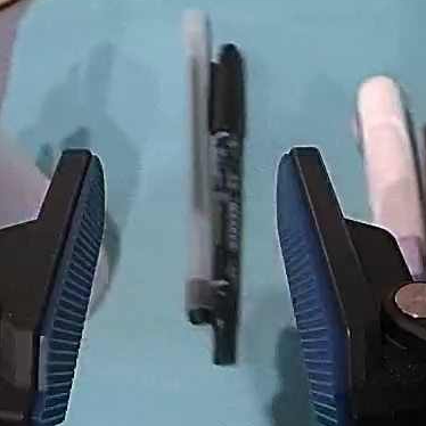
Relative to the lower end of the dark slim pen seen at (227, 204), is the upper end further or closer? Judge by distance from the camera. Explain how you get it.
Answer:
Ends: upper (226, 43); lower (226, 363)
Axis, lower to upper (right, down, forward): x=0.01, y=-0.89, z=0.46
Result: further
